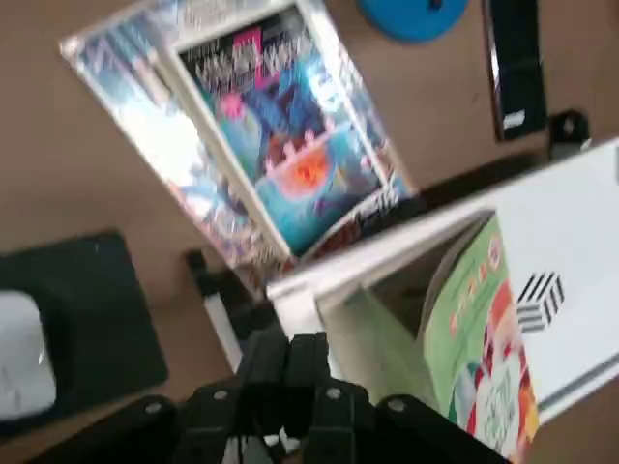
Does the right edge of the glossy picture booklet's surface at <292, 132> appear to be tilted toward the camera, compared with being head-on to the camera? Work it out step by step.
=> Normal (right, down, forward): (0.55, 0.06, -0.83)
Result: no
